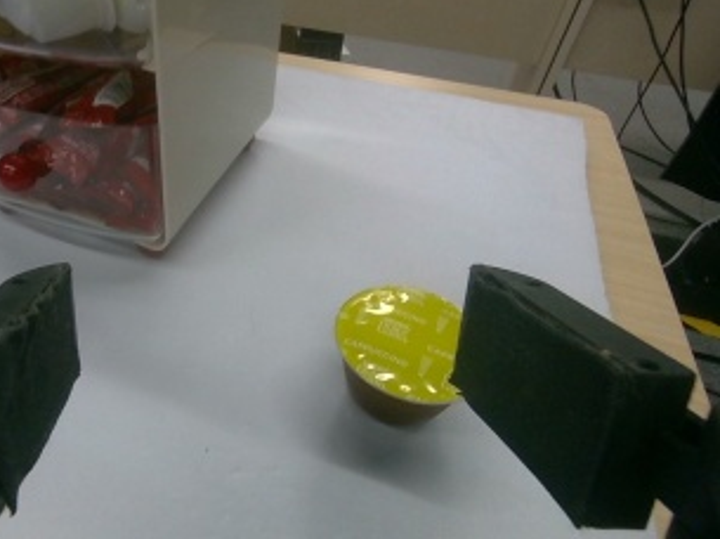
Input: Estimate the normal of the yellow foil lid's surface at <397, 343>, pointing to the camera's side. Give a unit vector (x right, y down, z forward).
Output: [0.15, -0.73, -0.67]
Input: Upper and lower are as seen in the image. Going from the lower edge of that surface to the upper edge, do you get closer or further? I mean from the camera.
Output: Further
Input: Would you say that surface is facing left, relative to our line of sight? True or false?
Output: False
